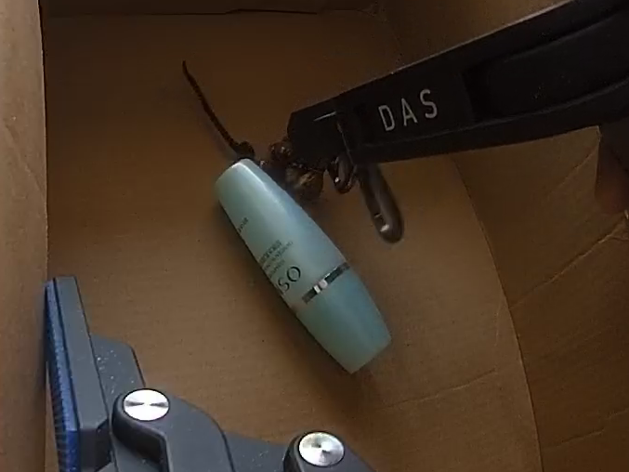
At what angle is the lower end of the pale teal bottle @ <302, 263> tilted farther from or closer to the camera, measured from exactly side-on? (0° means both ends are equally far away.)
closer by 6°
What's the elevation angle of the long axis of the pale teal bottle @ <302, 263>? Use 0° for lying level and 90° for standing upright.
0°
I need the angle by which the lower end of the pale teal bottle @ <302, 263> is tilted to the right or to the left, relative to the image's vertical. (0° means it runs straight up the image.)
right by 37°
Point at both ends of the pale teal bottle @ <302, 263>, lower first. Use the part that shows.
<370, 360> and <228, 168>
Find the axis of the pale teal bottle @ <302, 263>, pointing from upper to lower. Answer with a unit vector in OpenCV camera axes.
(0.63, 0.77, -0.12)
